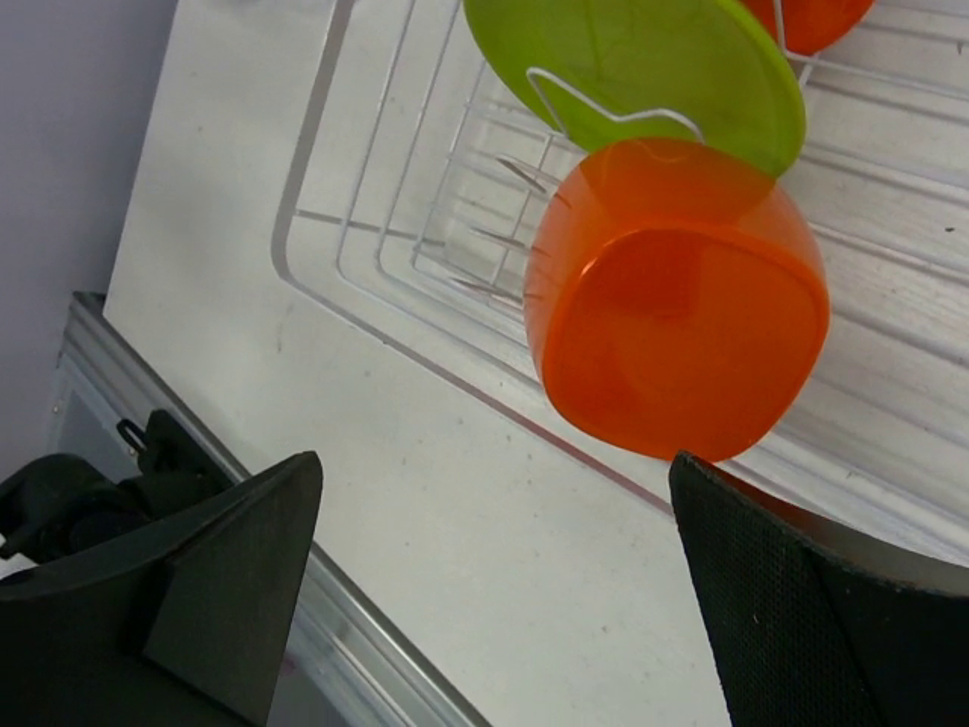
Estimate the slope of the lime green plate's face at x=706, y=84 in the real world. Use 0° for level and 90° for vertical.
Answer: 69°
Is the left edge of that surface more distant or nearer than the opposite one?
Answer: more distant
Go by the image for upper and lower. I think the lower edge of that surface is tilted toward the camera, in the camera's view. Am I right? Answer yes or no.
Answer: no
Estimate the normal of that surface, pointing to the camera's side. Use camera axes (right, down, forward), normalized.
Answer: x=-0.55, y=0.83, z=-0.03
